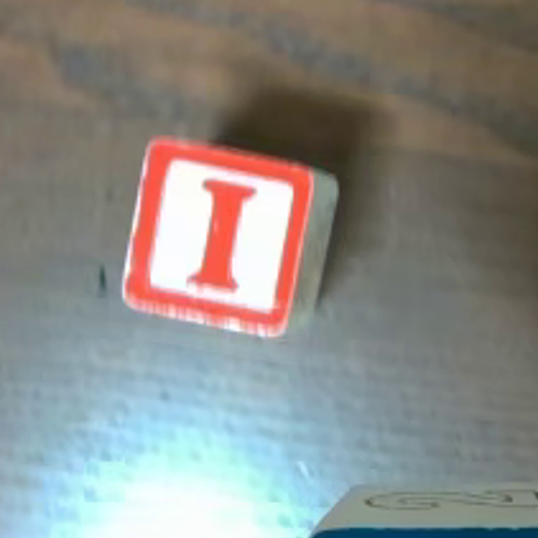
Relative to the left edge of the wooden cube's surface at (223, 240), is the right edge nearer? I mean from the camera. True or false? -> True.
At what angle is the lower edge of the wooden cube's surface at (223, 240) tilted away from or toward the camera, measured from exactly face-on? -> 1 deg away.
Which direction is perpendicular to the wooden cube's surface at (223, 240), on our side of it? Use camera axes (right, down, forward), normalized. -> x=-0.23, y=0.05, z=-0.97
